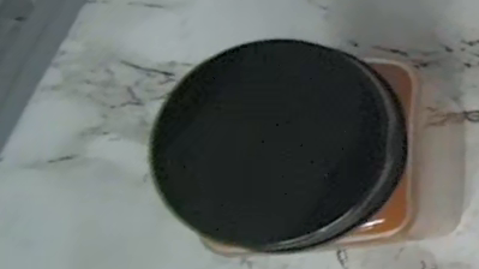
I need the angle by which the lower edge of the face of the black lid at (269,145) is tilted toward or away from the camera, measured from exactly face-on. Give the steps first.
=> Normal (right, down, forward): x=-0.30, y=-0.05, z=-0.95
Result: Toward the camera by 2 degrees.
